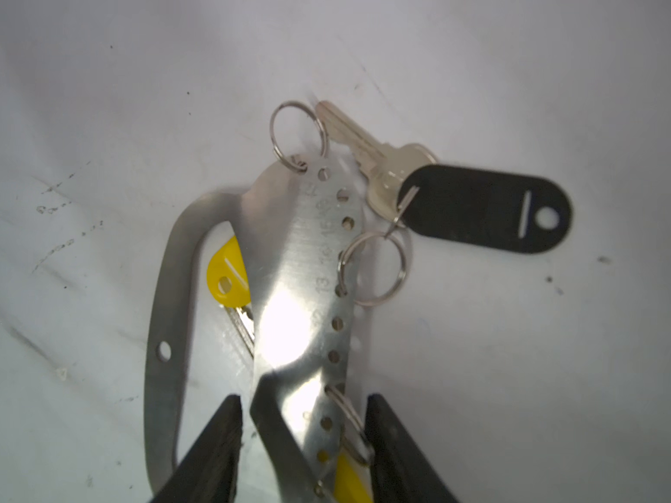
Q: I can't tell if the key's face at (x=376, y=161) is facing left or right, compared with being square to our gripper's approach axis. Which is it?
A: Left
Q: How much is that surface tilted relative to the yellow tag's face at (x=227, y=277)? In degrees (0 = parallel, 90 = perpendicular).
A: 3°
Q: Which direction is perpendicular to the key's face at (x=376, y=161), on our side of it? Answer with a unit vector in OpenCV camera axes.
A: x=-0.14, y=-0.05, z=-0.99
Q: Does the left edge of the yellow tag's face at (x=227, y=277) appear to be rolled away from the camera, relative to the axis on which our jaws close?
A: Yes
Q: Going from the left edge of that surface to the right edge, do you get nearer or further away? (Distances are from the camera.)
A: Nearer
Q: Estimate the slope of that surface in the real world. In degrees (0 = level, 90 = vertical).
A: 3°
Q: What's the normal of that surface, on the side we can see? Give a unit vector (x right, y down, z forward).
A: x=-0.18, y=-0.01, z=-0.98
